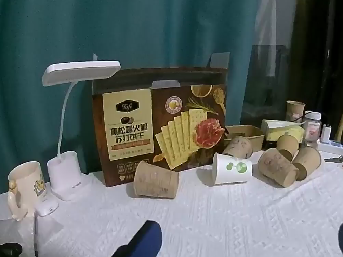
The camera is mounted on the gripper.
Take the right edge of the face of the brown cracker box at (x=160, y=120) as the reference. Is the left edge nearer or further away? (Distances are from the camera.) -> nearer
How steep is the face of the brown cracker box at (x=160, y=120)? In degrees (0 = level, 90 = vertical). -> 89°
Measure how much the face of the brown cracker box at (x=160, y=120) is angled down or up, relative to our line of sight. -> down by 13°
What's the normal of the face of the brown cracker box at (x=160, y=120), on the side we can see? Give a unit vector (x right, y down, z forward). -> x=0.30, y=0.25, z=-0.92
